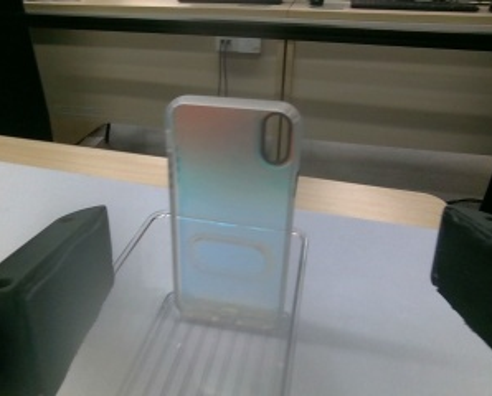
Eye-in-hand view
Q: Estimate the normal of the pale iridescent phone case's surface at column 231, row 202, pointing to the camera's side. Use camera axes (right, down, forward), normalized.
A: x=-0.18, y=0.49, z=-0.85
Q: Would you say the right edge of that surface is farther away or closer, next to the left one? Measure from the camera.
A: Closer
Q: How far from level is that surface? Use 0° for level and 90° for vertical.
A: 85 degrees
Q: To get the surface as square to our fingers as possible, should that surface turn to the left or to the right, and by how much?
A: Turn it to the right by 11 degrees
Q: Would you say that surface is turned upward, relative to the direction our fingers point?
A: No
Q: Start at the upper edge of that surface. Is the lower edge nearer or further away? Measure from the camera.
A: Further away
